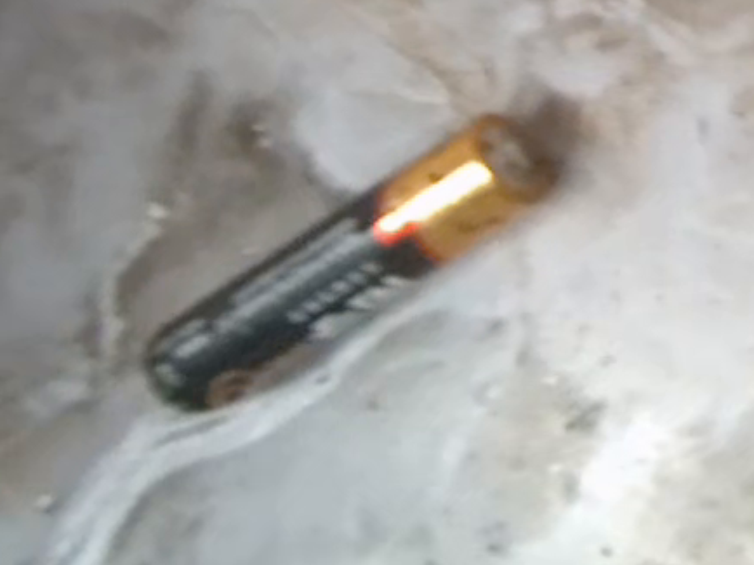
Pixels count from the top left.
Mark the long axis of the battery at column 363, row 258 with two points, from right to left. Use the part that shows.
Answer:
column 537, row 142 and column 158, row 394
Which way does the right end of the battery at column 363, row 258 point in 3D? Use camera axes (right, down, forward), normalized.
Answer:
[0.67, -0.45, -0.59]
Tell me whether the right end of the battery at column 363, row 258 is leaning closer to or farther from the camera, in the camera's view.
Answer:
closer to the camera
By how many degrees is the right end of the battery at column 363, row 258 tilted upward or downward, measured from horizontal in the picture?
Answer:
34 degrees upward
